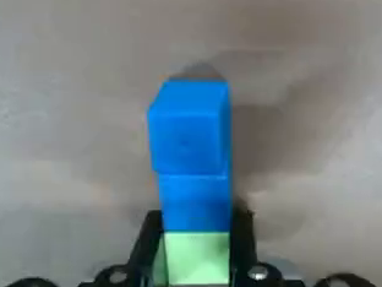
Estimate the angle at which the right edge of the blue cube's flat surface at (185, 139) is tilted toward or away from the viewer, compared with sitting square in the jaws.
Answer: toward by 2 deg
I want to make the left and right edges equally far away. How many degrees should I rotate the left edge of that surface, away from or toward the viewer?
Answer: turn it toward the viewer by 8 deg
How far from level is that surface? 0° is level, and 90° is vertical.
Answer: 2 deg
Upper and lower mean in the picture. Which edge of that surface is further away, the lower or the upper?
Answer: lower
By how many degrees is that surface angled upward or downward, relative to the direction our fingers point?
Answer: down by 13 deg
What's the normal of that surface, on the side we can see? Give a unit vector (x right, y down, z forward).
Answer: x=-0.11, y=0.48, z=-0.87
